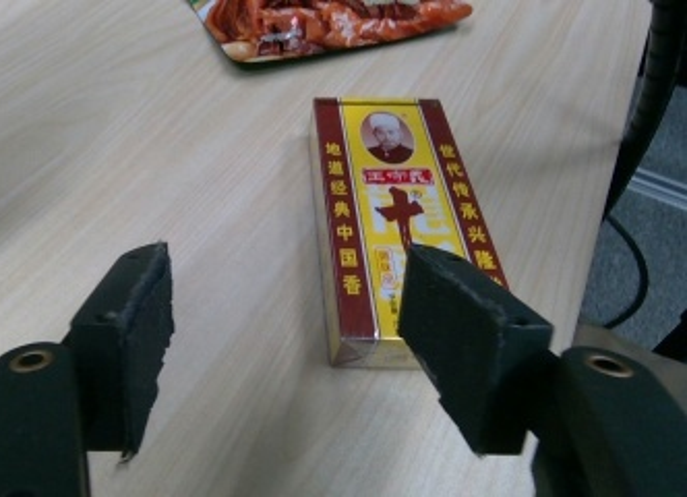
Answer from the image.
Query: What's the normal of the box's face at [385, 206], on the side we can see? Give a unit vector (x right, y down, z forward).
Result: [0.17, -0.57, -0.80]
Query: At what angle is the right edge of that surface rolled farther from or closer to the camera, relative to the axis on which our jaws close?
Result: 0 degrees
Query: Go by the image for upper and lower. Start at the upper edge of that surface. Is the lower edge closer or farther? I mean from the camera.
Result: closer
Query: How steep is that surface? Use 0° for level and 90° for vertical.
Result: 1 degree
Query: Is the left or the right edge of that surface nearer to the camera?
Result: the left edge
